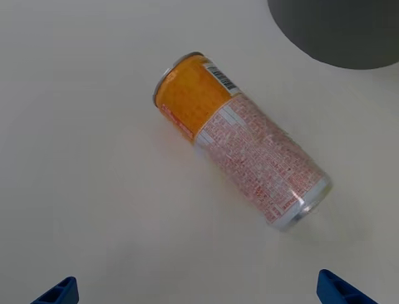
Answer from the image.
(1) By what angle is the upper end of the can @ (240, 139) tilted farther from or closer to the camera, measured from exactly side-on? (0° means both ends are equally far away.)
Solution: farther from the camera by 11 degrees
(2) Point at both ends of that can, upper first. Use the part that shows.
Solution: (170, 67) and (309, 211)
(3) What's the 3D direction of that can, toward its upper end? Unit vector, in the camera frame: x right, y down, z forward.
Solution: x=-0.66, y=-0.71, z=0.24
